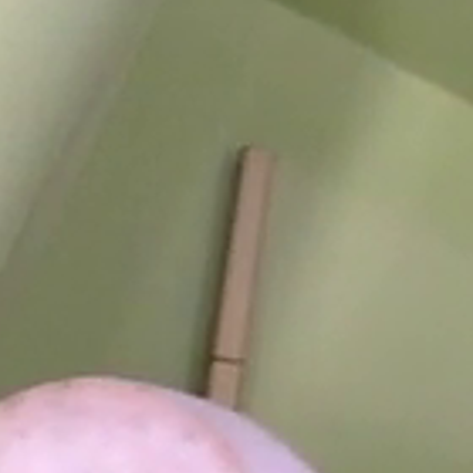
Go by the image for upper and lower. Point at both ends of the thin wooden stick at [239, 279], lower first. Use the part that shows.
[221, 406] and [257, 147]
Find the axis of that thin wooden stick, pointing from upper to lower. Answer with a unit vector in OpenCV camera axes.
[-0.13, 0.88, -0.45]
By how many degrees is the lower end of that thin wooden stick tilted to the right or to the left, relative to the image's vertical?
left by 8°
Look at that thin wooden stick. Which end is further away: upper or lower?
upper
